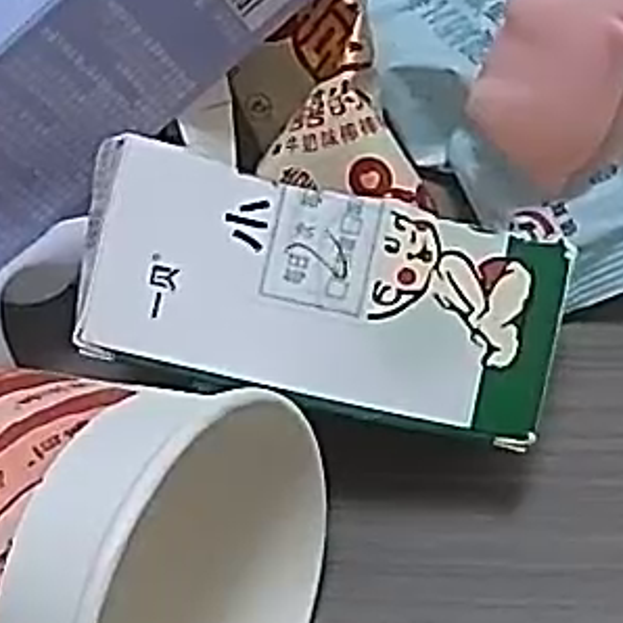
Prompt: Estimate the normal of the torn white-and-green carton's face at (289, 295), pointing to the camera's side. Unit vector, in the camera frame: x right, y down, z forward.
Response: [0.13, -0.08, -0.99]

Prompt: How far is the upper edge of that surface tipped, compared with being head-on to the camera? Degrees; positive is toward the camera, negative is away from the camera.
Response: -5

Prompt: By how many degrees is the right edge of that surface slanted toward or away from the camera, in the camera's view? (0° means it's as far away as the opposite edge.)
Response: Away from the camera by 7°

